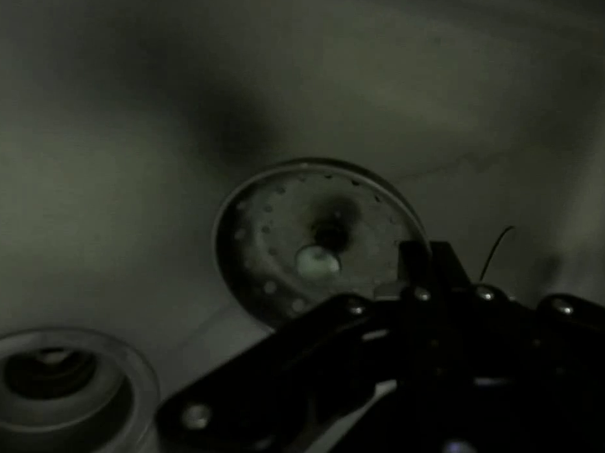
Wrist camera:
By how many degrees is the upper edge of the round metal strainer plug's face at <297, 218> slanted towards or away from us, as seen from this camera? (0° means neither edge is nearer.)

Towards by 20°.

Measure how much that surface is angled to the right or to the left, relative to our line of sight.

Left by 14°.

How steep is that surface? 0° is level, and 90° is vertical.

32°.

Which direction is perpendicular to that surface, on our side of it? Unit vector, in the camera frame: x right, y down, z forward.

[-0.22, 0.35, -0.91]

